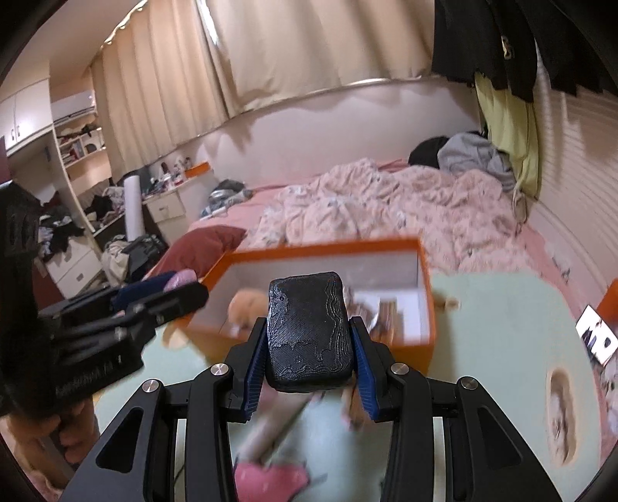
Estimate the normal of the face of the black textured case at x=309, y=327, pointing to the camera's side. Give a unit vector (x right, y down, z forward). [-0.12, -0.71, -0.69]
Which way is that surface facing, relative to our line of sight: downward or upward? upward
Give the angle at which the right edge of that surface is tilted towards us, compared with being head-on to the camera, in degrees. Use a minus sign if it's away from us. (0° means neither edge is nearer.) 8
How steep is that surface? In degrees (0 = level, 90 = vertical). 15 degrees
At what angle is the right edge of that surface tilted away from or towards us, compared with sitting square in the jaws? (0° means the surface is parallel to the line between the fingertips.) 7 degrees towards us
